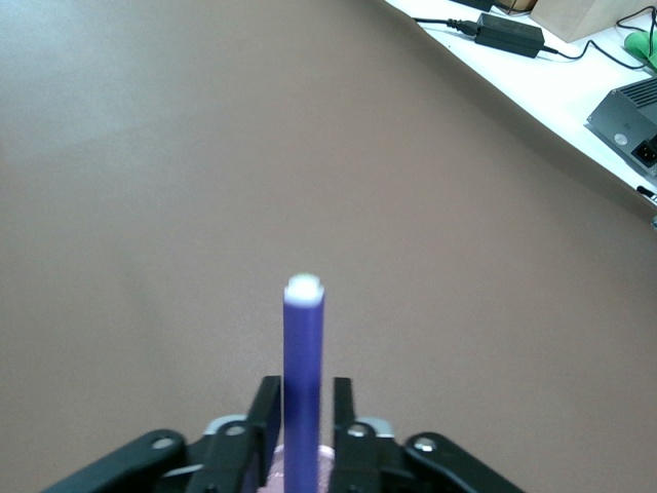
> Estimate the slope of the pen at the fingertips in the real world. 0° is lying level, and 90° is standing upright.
45 deg
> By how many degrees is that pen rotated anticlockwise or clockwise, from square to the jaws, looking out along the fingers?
3 deg clockwise
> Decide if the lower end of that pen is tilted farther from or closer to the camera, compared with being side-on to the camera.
Farther
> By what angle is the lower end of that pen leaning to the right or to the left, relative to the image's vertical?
1 deg left
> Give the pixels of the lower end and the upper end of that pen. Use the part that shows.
column 300, row 492 and column 304, row 273
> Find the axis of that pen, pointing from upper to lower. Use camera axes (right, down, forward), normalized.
x=-0.03, y=0.98, z=0.19
